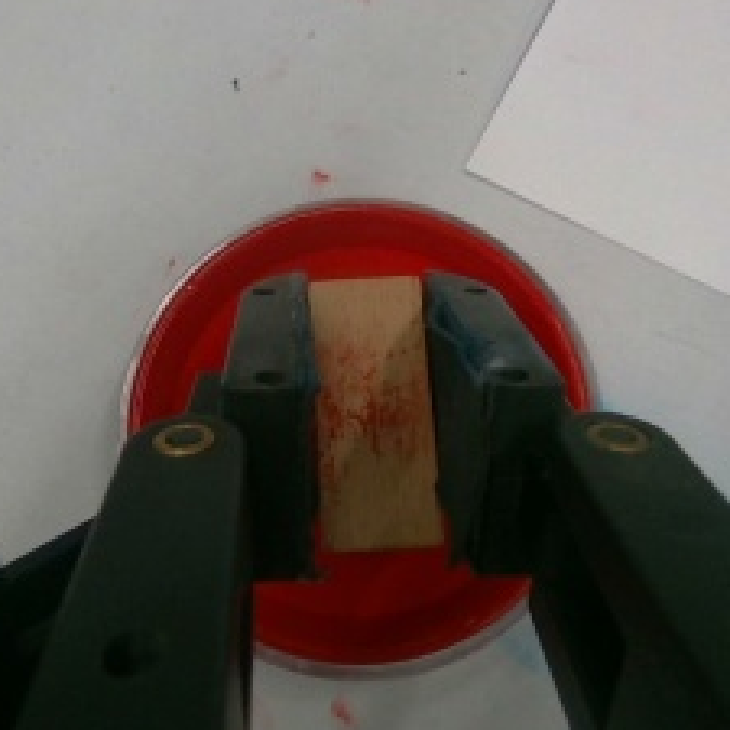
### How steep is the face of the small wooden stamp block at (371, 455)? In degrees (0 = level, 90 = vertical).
9°.

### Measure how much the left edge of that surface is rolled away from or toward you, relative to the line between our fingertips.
0°.

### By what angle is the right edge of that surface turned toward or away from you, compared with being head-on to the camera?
Away from me by 4°.

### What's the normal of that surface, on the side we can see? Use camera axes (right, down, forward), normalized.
x=0.05, y=-0.07, z=-1.00

